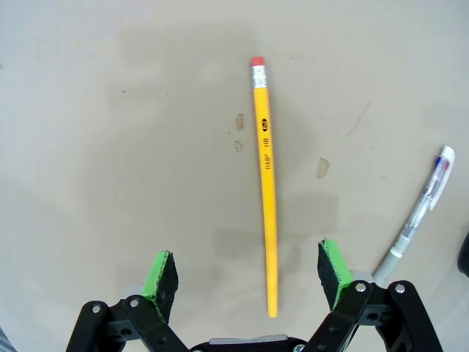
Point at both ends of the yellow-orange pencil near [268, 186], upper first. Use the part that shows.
[257, 56] and [273, 317]
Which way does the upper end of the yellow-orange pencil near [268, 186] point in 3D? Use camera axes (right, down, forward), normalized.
[-0.10, -0.95, -0.30]
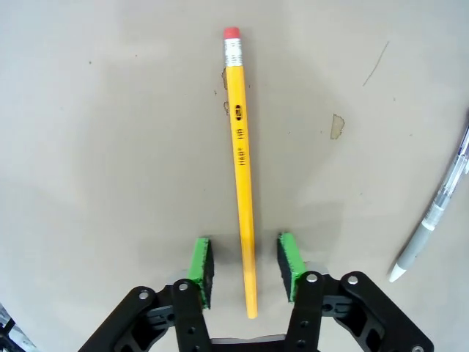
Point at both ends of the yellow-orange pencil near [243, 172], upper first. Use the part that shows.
[232, 27] and [252, 318]
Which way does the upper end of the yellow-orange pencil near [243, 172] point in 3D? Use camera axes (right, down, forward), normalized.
[-0.08, -0.91, -0.41]
